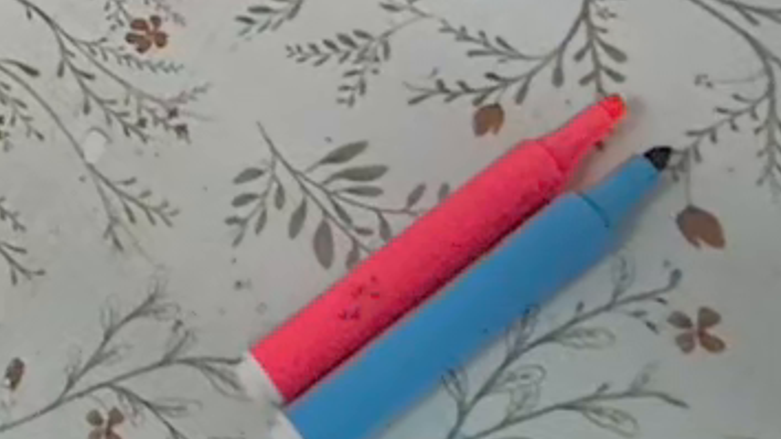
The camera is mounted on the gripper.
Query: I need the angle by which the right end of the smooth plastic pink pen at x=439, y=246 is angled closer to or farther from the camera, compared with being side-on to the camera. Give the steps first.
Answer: Ends: right x=624, y=104; left x=265, y=380
Axis, left to right (right, down, forward): [0.76, -0.61, 0.21]
Result: Farther by 13°
